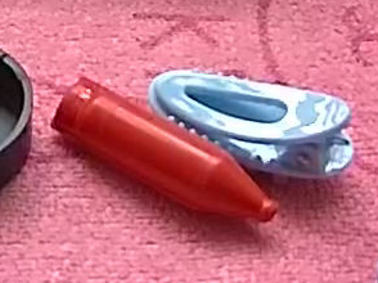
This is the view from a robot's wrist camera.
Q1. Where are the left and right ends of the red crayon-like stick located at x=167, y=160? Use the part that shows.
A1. x=62, y=99 and x=272, y=219

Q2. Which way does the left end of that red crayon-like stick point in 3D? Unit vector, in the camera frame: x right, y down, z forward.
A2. [-0.84, -0.47, 0.29]

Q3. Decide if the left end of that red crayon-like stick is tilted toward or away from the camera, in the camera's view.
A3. Away from the camera.

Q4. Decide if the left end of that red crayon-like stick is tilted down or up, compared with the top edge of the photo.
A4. Up.

